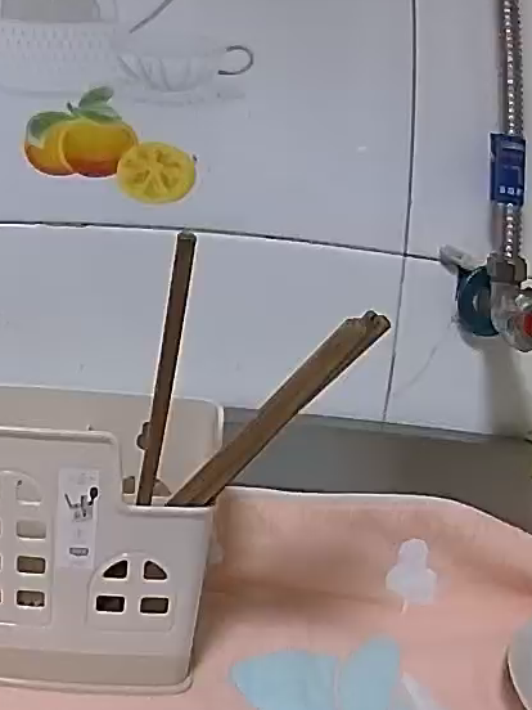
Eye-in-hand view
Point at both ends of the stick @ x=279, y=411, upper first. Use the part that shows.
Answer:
x=378, y=309 and x=178, y=511
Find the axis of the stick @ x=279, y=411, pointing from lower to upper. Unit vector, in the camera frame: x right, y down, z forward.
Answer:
(0.61, -0.66, -0.45)
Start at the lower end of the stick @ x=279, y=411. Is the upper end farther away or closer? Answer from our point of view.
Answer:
Closer.
